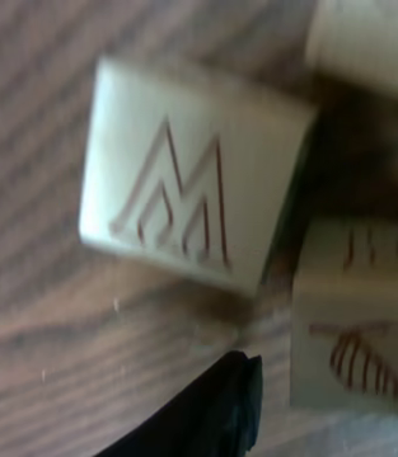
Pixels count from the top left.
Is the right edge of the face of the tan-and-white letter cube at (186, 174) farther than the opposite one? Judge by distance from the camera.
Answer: No.
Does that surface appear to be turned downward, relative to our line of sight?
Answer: Yes.
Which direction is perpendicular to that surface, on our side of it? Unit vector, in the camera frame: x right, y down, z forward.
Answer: x=-0.35, y=0.36, z=-0.86
